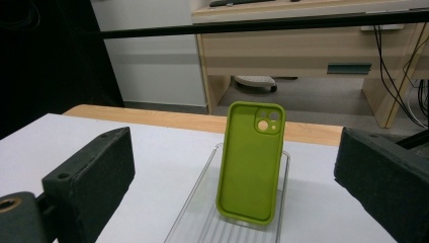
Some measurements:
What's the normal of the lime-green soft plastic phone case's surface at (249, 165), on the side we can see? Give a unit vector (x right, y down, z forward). x=-0.31, y=-0.12, z=-0.94
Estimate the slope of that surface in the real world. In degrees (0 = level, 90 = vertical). 51 degrees
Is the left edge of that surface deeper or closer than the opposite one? Deeper
